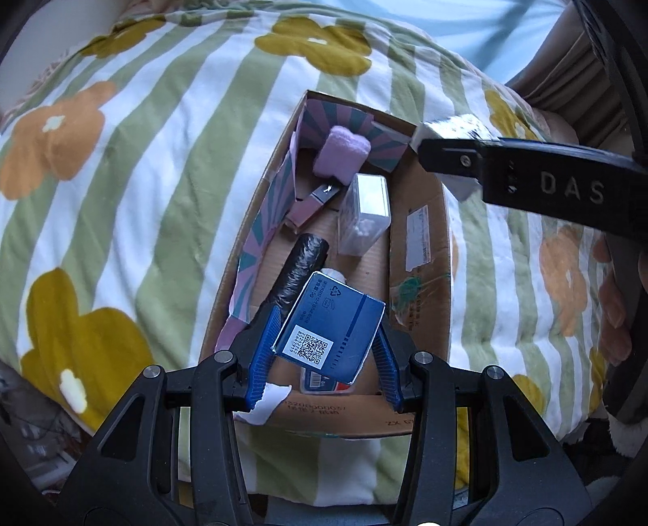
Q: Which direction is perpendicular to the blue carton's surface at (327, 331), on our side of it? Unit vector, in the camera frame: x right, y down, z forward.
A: x=0.08, y=-0.30, z=-0.95
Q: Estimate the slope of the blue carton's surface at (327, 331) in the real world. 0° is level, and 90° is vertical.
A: 11°.
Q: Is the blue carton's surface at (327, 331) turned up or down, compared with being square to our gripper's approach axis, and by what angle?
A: 36° up.
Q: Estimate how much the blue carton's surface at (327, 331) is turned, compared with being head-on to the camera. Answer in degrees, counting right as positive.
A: 5
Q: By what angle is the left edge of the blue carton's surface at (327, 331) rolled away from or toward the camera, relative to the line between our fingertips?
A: 4° toward.
